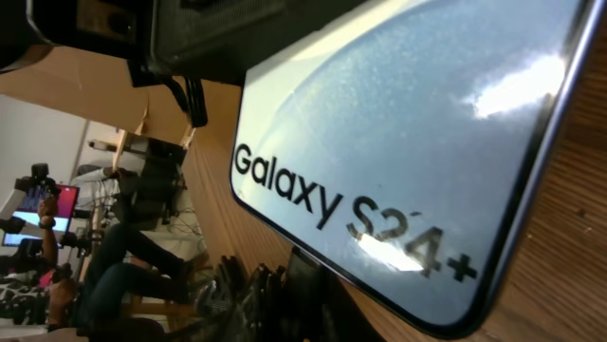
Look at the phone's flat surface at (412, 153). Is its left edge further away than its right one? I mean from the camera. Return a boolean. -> True
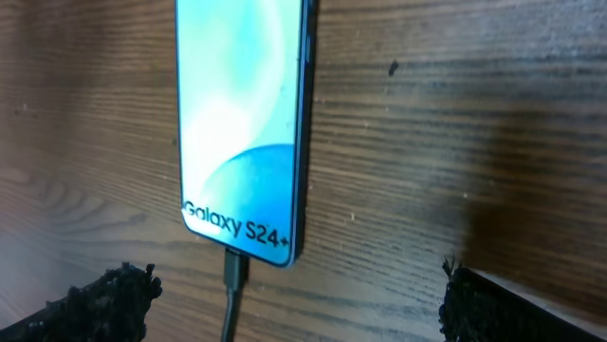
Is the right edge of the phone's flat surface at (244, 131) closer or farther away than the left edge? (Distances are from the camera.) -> Closer.
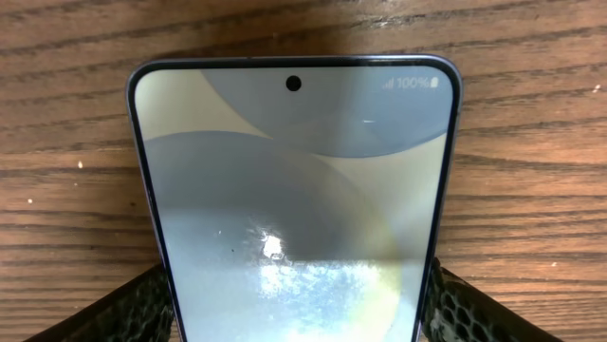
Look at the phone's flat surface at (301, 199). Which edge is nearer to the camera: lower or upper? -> Upper.
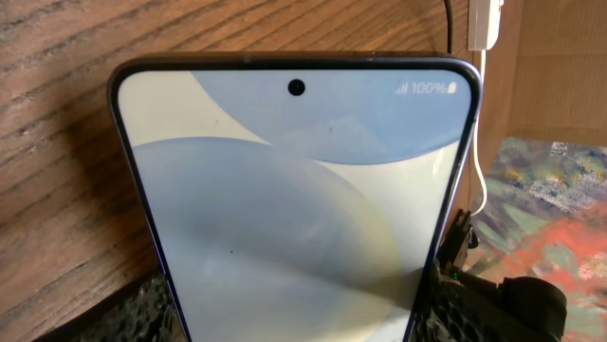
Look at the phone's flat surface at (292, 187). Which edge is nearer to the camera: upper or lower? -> Upper.
